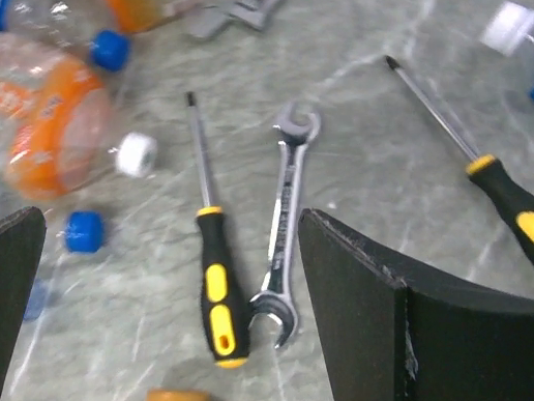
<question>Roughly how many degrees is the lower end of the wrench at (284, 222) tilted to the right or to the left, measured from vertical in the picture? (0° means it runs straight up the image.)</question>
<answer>To the left by 7°.</answer>
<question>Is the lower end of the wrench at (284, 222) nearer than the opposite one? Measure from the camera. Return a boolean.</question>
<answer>True</answer>
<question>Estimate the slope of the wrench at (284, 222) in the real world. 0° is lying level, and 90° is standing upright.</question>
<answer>0°.</answer>
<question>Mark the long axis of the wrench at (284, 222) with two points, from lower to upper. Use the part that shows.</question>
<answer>(268, 347) and (299, 102)</answer>
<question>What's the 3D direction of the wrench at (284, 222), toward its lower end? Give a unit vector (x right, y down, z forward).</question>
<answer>(-0.14, 0.97, -0.22)</answer>
